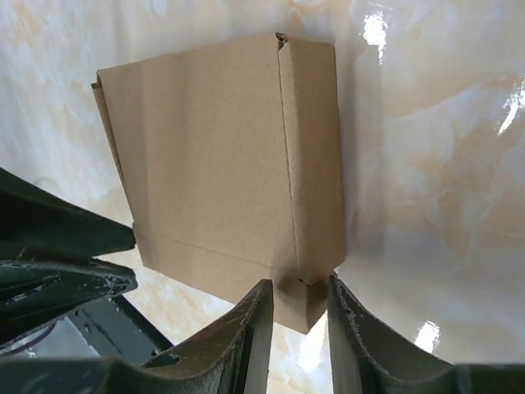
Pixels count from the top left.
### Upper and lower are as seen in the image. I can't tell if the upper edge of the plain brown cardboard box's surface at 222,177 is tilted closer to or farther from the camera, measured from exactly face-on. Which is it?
closer

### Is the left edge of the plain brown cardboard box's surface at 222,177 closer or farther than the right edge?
farther

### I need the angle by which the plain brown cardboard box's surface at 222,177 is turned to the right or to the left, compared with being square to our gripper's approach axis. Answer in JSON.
{"direction": "left", "degrees": 41}

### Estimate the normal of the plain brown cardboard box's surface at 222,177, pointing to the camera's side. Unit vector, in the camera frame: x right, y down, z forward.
(-0.70, 0.26, -0.67)

